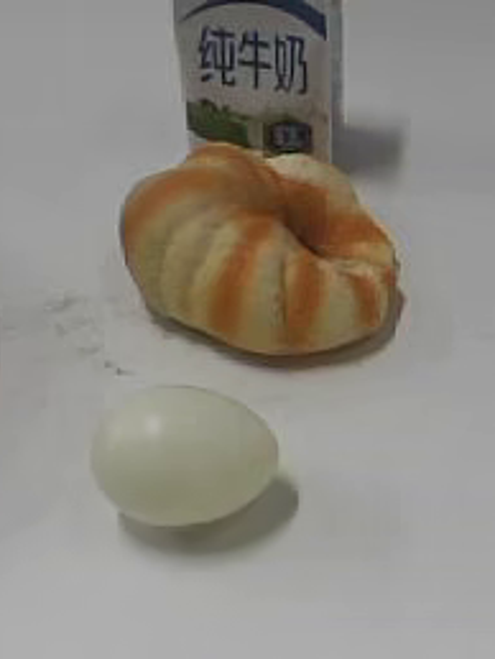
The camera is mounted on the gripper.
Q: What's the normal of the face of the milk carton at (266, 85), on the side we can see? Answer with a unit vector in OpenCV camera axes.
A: x=-0.13, y=0.62, z=-0.77
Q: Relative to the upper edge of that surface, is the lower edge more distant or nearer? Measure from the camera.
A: more distant
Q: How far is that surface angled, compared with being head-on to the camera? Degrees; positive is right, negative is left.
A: -8
